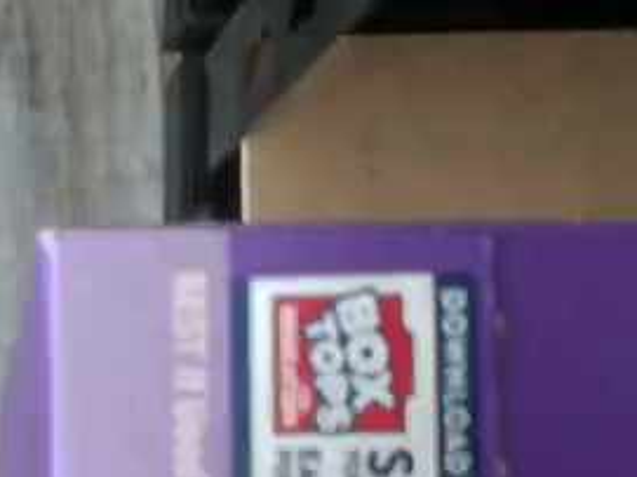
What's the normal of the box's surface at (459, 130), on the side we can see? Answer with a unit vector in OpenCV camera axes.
[0.29, -0.23, -0.93]
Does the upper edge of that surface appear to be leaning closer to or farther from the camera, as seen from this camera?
Farther from the camera
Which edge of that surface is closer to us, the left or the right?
The left edge
